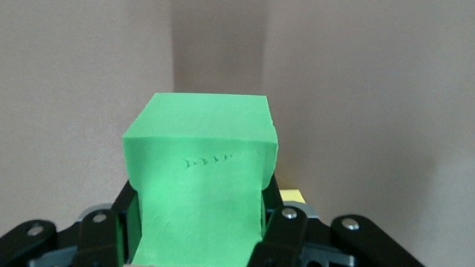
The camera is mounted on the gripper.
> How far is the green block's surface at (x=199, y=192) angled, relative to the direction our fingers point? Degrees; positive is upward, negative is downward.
-3
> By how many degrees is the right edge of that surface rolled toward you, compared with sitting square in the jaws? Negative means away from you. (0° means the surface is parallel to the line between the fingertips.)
-1
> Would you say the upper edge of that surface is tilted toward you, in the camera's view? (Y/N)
Y
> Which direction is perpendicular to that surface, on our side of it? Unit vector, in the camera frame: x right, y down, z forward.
x=0.06, y=0.36, z=-0.93
